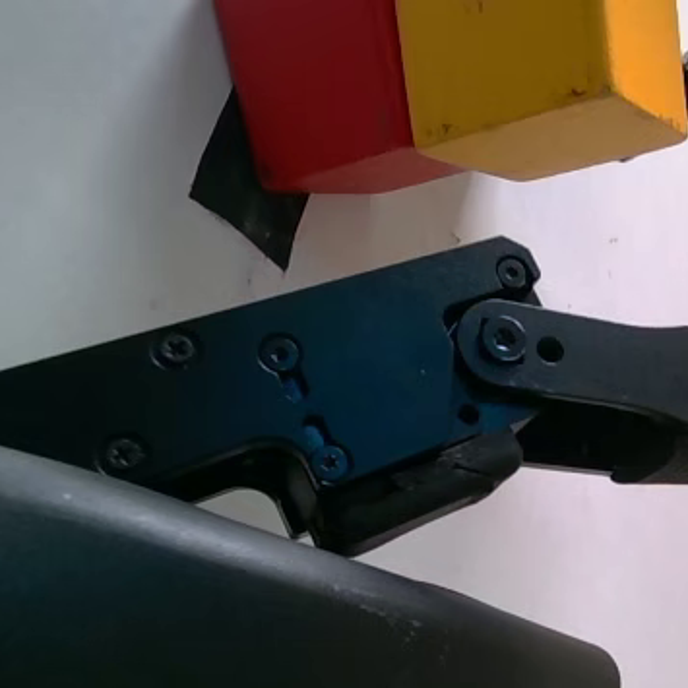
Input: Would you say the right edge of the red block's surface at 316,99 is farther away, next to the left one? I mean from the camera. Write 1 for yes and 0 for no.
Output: 0
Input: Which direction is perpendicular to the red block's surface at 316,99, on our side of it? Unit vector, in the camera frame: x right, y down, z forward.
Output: x=-0.70, y=0.19, z=-0.69
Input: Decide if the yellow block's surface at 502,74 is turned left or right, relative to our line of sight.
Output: left
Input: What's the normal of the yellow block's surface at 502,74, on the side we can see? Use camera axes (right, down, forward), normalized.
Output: x=-0.71, y=0.14, z=-0.69
